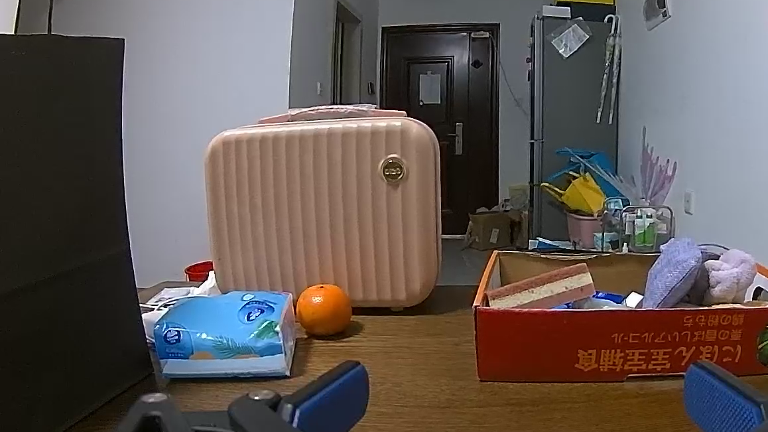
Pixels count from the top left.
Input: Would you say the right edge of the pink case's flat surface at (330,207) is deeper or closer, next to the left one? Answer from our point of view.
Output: closer
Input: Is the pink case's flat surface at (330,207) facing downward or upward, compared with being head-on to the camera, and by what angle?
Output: 8° down
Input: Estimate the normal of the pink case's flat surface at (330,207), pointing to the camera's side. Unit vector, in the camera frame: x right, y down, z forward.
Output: x=-0.16, y=0.14, z=-0.98
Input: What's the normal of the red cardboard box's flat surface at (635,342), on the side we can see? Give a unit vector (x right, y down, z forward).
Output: x=-0.29, y=0.19, z=-0.94
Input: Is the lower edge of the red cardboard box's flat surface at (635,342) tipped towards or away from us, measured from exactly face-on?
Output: away
